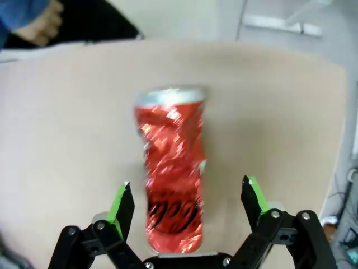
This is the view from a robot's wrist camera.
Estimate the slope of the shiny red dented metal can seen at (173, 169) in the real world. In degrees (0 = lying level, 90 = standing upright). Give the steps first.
Ends: upper (168, 86); lower (179, 253)
Axis, lower to upper (right, down, forward): x=-0.05, y=-0.98, z=-0.20
Up: x=-0.11, y=0.18, z=-0.98
Result: 1°.
